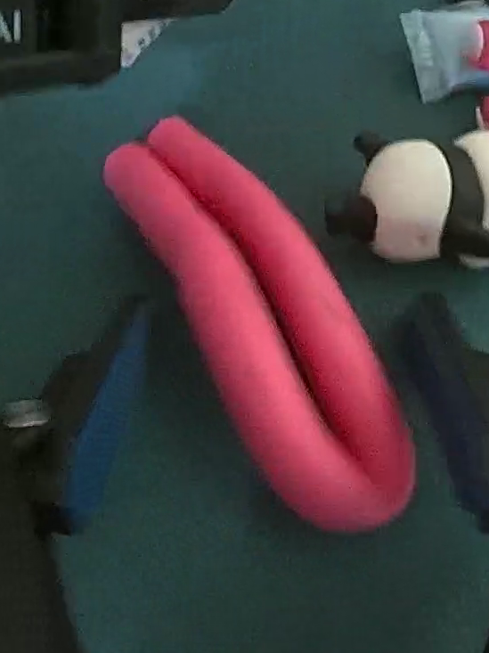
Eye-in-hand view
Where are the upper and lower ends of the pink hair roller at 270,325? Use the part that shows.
165,120 and 384,523
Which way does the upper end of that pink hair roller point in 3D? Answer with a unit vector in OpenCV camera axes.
[-0.42, -0.84, 0.35]
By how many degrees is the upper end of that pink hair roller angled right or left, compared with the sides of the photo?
29 degrees left.
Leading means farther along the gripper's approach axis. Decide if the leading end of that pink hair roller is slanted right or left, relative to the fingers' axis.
Left.
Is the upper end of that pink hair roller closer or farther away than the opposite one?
Farther away.
